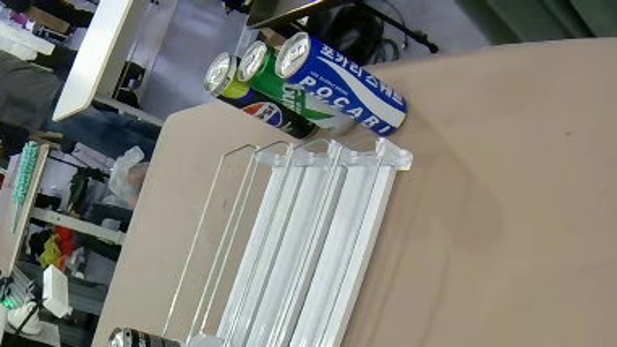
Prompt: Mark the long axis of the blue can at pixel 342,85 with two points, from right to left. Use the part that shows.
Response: 401,123 and 281,49

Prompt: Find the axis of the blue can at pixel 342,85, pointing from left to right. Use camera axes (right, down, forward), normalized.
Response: [0.76, 0.39, 0.52]

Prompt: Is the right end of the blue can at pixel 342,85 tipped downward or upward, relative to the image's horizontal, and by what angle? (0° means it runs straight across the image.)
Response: down by 32 deg

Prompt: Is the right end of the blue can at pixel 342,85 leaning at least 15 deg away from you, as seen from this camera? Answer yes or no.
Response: yes

